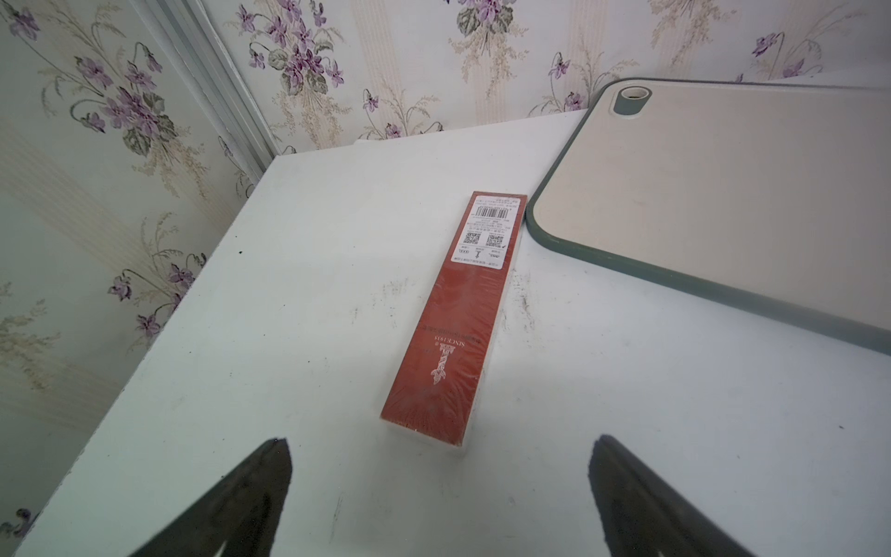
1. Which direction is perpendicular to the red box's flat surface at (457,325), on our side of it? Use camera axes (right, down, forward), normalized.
[-0.17, -0.63, -0.76]
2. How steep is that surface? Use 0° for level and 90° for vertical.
2°
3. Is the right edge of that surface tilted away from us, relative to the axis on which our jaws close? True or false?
false
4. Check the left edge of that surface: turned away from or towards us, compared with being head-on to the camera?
away from us
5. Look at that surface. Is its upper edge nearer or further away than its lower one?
further away
